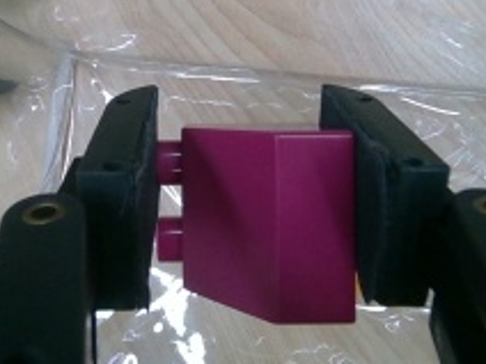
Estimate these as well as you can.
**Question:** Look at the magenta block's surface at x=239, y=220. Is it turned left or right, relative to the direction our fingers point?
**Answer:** Left

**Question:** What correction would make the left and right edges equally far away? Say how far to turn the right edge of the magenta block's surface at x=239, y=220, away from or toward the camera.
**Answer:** Turn it away from the camera by 31 deg

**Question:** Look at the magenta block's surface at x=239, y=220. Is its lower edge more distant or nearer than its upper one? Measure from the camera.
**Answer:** More distant

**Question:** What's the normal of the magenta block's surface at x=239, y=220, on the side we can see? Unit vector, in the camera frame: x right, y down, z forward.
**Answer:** (-0.49, 0.16, -0.86)

